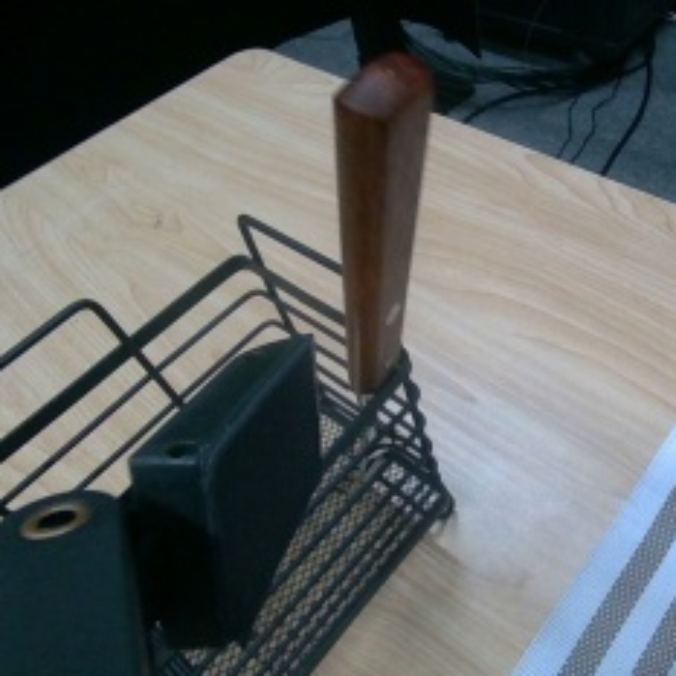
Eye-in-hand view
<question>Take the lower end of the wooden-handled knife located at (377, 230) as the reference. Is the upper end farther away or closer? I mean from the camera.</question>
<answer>Closer.</answer>
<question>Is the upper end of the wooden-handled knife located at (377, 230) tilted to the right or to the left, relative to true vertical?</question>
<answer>Right.</answer>
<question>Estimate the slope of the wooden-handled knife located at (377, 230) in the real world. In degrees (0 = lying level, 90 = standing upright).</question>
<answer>75 degrees.</answer>
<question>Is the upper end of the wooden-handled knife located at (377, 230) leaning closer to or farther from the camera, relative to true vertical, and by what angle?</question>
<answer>Closer by 12 degrees.</answer>
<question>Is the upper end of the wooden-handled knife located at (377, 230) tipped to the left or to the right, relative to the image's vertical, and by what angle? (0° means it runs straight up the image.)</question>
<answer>Right by 1 degree.</answer>
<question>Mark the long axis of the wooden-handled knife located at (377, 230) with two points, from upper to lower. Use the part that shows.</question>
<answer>(382, 51) and (373, 393)</answer>
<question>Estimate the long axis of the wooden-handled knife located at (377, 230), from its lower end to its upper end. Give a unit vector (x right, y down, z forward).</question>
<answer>[-0.04, -0.50, -0.86]</answer>
